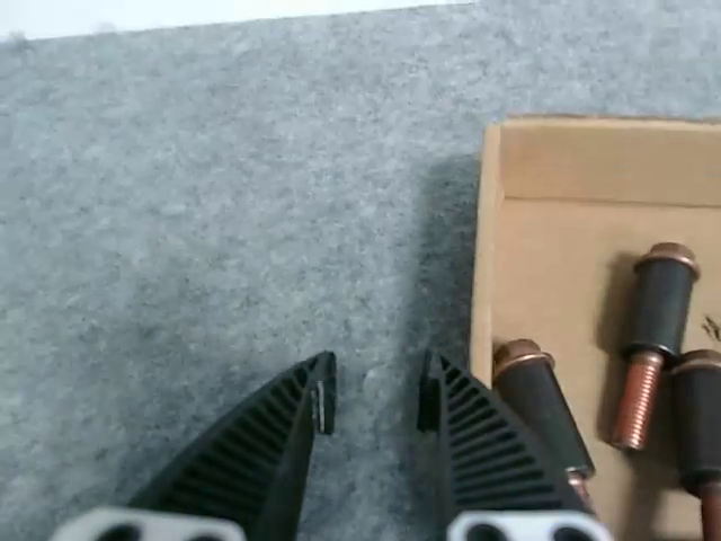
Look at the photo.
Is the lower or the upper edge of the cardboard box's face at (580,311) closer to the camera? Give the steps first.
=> Normal (right, down, forward): (-0.13, -0.56, -0.82)
Result: lower
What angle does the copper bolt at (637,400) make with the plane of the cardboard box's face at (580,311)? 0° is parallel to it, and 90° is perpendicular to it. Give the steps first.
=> Ends: upper (650,350); lower (625,450)
Axis, lower to upper (right, down, forward): (0.44, -0.82, 0.38)
Other normal: (-0.13, -0.56, -0.82)
Result: 5°
